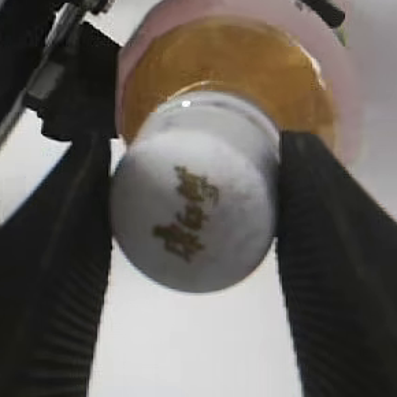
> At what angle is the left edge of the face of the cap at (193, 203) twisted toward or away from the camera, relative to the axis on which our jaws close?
11 degrees away from the camera
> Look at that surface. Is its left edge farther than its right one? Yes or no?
yes
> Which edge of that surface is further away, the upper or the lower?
the lower edge
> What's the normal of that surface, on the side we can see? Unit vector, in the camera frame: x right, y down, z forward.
(-0.18, 0.34, -0.92)
